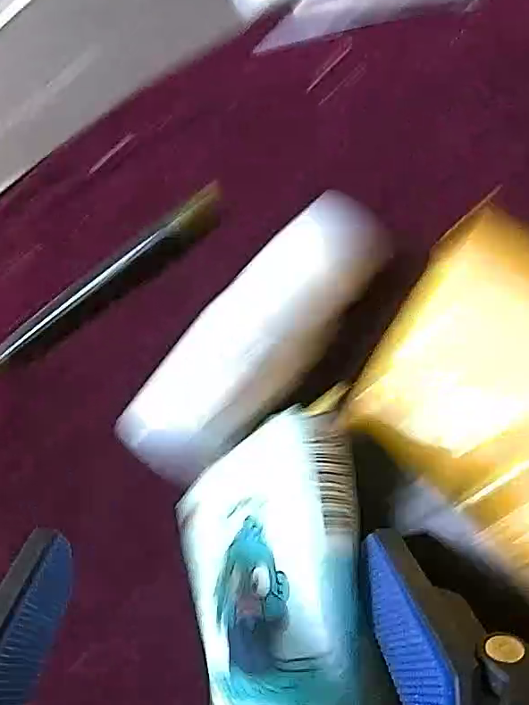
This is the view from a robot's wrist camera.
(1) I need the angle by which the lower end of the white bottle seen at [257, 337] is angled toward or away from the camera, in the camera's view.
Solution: 2° toward
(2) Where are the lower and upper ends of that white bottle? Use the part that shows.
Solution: [147, 467] and [367, 209]
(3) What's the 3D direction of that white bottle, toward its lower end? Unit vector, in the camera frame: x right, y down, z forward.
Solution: x=-0.65, y=0.76, z=-0.01
